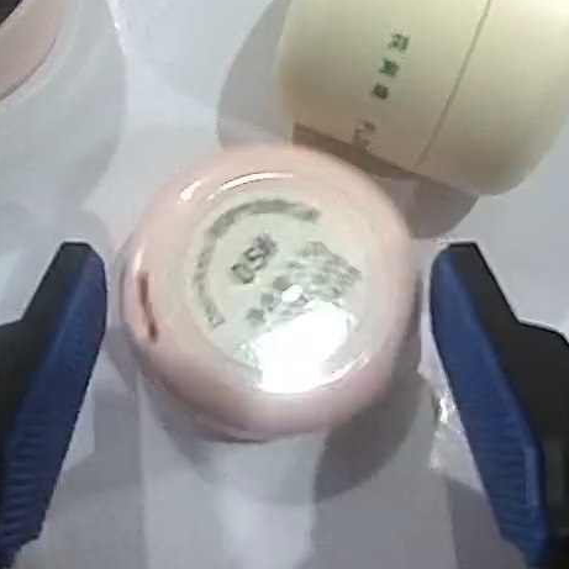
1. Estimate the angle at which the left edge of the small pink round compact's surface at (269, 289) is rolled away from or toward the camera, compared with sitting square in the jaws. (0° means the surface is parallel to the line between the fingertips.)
4° toward the camera
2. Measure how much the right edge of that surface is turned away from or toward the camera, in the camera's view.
4° away from the camera
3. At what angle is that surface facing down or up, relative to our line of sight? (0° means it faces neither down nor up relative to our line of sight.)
11° up
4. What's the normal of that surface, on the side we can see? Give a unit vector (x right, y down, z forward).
[0.09, -0.19, -0.98]
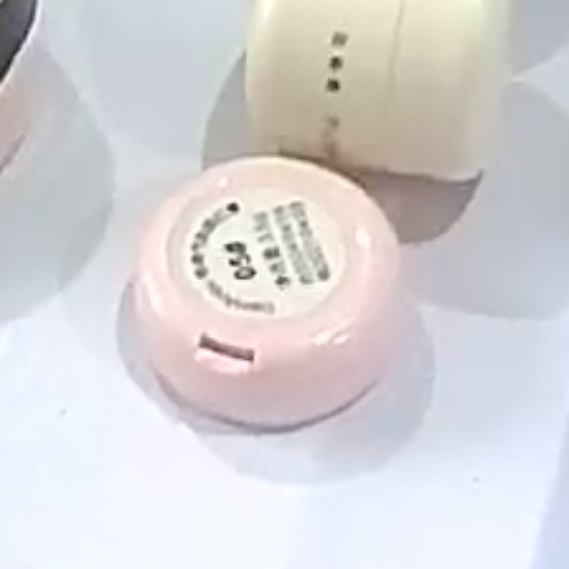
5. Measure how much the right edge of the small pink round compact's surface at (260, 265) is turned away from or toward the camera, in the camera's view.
2° toward the camera
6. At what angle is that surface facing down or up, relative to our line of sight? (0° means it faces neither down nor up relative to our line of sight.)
34° up
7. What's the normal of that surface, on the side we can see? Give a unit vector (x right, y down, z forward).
[-0.02, -0.54, -0.84]
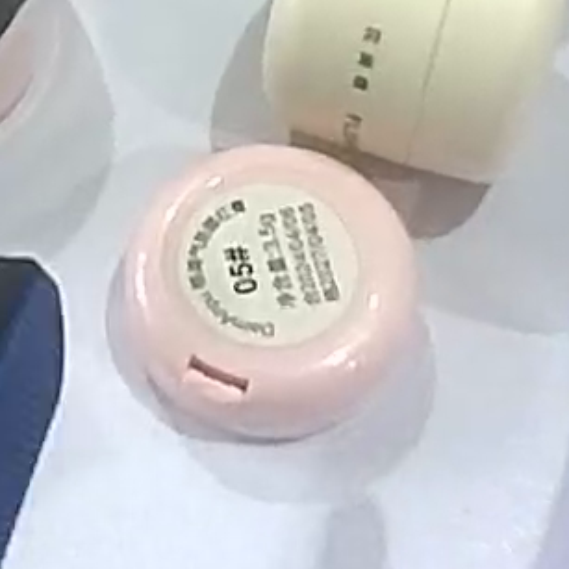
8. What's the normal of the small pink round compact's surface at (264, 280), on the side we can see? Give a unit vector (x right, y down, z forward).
[0.00, -0.36, -0.93]
